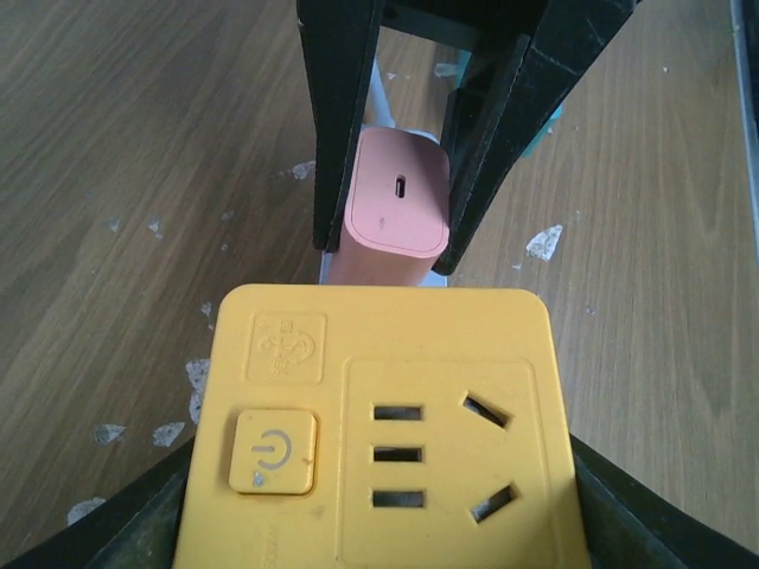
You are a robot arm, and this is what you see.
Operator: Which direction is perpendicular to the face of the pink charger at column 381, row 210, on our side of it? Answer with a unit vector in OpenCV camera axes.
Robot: [0.23, -0.45, -0.86]
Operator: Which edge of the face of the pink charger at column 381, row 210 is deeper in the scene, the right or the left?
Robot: The right edge
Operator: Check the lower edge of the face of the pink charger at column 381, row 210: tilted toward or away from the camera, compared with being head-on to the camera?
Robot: Toward the camera
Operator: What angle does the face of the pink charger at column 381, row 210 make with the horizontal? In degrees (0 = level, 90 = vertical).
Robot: 4°
